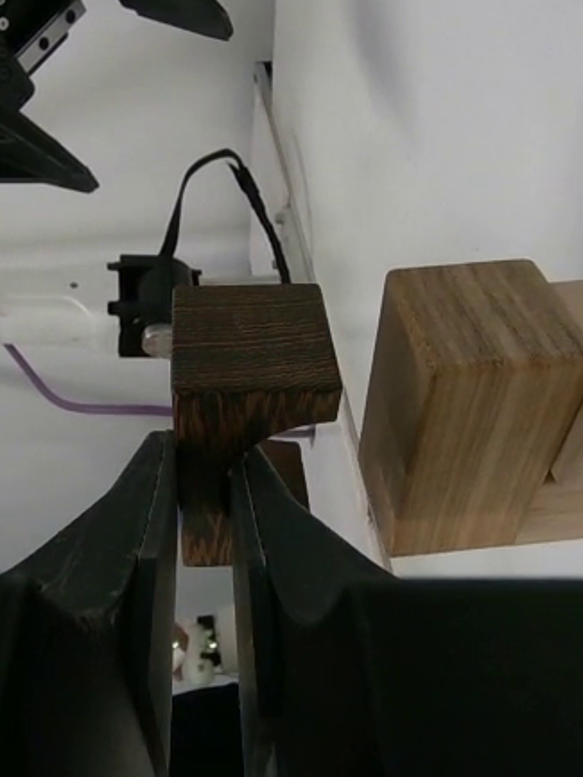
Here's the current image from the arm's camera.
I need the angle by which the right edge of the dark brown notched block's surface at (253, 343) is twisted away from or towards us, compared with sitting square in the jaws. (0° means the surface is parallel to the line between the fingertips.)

Towards us by 3 degrees

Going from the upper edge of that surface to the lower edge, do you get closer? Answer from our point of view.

Yep

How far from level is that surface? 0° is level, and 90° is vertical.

88 degrees

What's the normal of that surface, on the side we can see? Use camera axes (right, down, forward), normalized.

(0.02, -0.70, -0.71)

